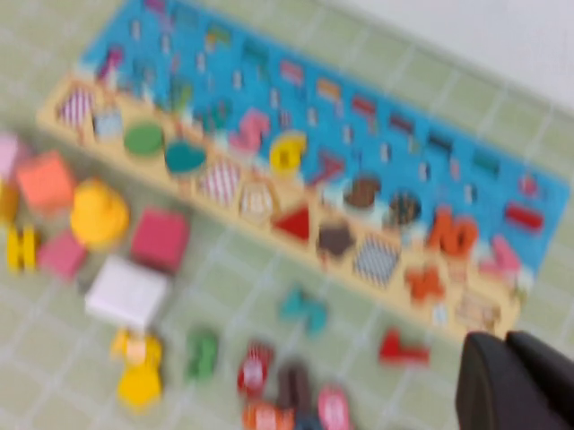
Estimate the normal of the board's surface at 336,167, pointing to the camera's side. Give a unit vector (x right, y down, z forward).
[0.10, -0.30, -0.95]
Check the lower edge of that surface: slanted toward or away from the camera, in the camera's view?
toward the camera
